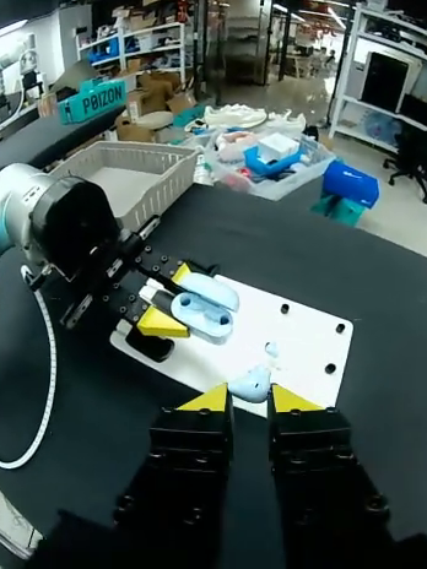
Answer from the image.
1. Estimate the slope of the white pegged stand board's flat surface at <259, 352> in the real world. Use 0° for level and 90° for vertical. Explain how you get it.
Normal (right, down, forward): (-0.07, -0.57, -0.82)
Up: (-0.06, -0.58, -0.81)
Result: 1°
